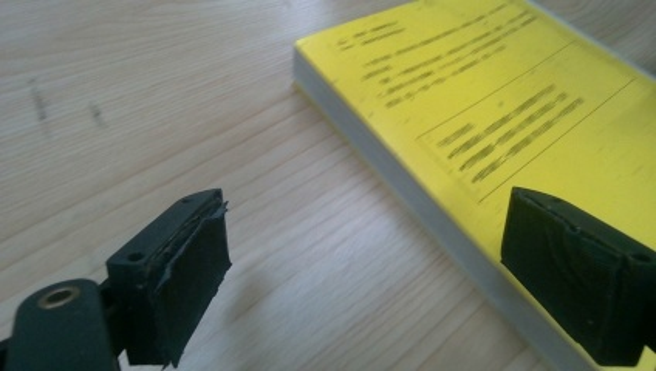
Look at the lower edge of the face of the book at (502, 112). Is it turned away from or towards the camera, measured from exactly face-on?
towards
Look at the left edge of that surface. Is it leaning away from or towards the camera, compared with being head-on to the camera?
towards
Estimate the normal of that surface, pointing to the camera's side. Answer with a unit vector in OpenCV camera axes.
(0.08, -0.49, -0.87)
